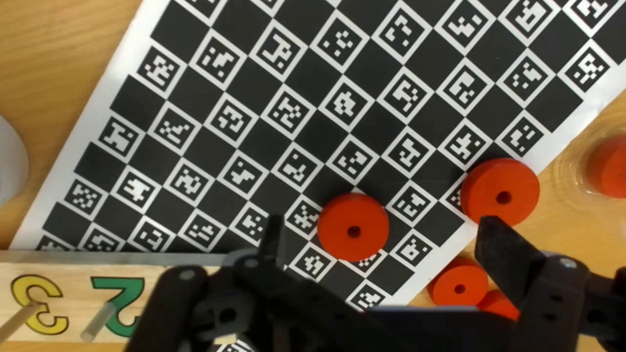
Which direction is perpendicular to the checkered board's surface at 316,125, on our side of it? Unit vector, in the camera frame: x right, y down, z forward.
(0.00, 0.32, -0.95)
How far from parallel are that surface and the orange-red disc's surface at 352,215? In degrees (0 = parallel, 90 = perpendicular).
1°
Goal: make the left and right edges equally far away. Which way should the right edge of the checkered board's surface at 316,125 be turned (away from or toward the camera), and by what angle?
0°
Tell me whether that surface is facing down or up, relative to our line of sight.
down
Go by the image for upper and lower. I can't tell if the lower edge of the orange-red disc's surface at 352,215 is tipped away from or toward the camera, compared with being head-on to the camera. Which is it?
away from the camera
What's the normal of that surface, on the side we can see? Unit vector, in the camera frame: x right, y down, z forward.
(0.01, 0.31, -0.95)
